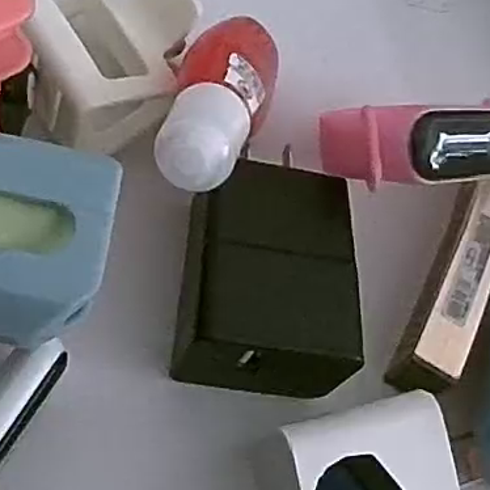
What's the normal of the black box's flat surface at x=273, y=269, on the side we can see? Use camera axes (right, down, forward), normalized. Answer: [0.29, -0.45, -0.84]
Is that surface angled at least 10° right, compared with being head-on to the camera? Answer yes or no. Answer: yes
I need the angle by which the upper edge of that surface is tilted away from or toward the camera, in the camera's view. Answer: away by 27°
